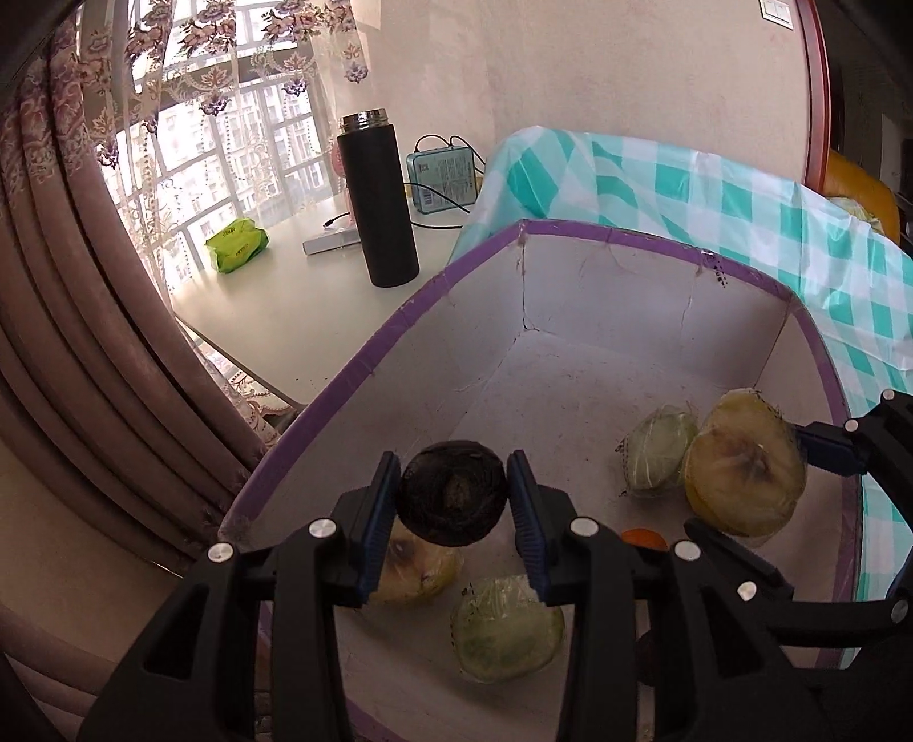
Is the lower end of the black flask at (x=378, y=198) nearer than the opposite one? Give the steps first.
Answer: Ends: lower (x=398, y=286); upper (x=361, y=112)
Axis, upper to lower (right, down, forward): (0.12, 0.73, 0.67)
Result: No.
